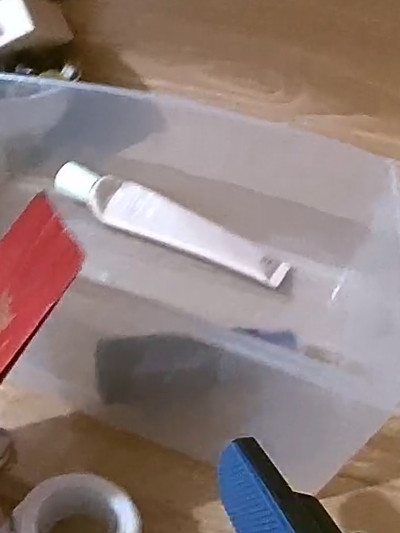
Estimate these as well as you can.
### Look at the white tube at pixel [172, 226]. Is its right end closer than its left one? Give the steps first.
Ends: right [287, 281]; left [55, 176]
Axis, left to right (right, down, forward): [0.88, 0.42, -0.20]
Result: Yes

